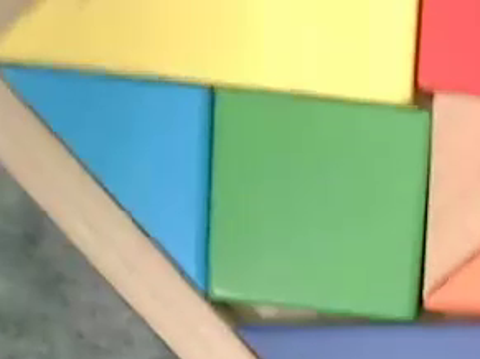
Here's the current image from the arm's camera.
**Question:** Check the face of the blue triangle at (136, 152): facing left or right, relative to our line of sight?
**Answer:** left

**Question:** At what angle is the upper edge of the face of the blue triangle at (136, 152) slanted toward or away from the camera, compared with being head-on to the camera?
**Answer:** 3° away

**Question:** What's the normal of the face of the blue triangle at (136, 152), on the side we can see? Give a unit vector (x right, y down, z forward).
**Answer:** x=-0.34, y=-0.03, z=-0.94

